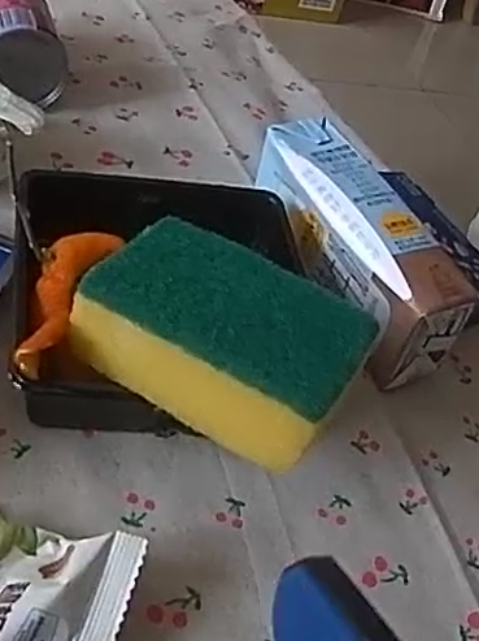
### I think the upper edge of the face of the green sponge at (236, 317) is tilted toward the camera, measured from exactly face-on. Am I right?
Nope.

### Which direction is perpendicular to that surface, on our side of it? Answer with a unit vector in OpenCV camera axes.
(0.23, -0.77, -0.60)

